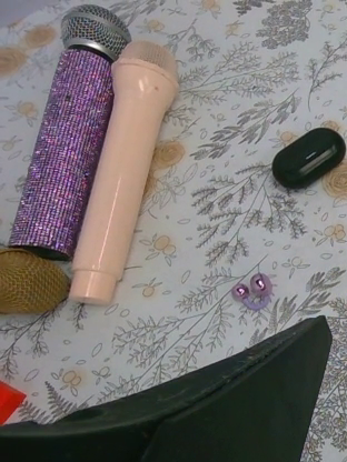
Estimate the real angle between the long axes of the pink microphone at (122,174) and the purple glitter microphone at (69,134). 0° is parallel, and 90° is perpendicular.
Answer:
4°
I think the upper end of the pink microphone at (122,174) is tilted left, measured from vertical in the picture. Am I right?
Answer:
Nope
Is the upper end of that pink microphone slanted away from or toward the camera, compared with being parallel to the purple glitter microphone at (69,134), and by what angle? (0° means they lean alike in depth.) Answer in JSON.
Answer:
{"direction": "toward", "degrees": 3}
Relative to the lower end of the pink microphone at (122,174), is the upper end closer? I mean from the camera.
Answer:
Nope
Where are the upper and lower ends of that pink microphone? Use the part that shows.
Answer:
(154,43) and (91,303)
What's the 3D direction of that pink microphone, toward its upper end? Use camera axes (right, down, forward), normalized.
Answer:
(0.18, -0.93, 0.31)
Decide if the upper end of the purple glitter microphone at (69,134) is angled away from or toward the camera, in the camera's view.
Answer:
Away
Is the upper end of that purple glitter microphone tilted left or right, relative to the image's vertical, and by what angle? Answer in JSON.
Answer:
{"direction": "right", "degrees": 13}
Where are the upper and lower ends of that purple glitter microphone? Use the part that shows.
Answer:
(99,6) and (40,257)
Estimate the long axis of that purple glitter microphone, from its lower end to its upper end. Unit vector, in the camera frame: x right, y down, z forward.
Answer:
(0.13, -0.92, 0.36)
